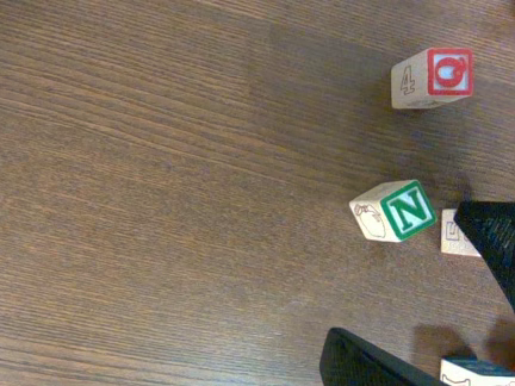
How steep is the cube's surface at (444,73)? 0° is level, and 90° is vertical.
5 degrees

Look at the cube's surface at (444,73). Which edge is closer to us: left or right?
the left edge

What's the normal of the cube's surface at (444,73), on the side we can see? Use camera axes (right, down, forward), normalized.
(0.33, 0.02, -0.94)

